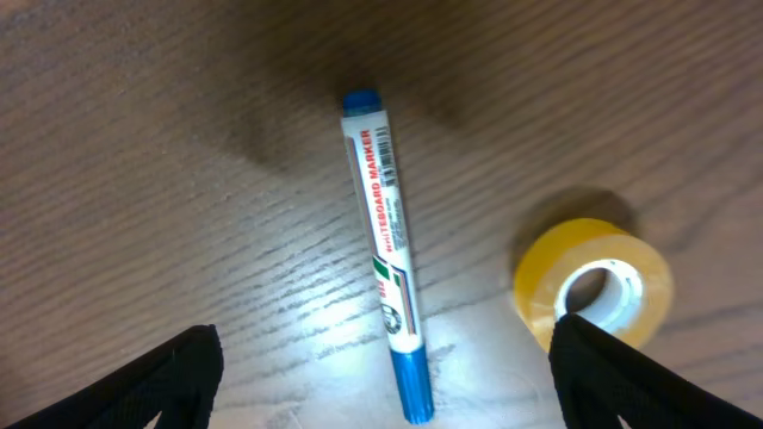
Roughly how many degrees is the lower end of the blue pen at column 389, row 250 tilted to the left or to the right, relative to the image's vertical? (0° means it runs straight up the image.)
To the right by 11 degrees.

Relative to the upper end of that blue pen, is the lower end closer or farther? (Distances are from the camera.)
Farther.

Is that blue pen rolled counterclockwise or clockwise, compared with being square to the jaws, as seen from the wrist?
Counterclockwise.

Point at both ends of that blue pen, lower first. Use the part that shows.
column 421, row 423 and column 359, row 90

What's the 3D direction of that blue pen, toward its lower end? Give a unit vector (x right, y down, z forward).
[0.17, 0.93, 0.32]

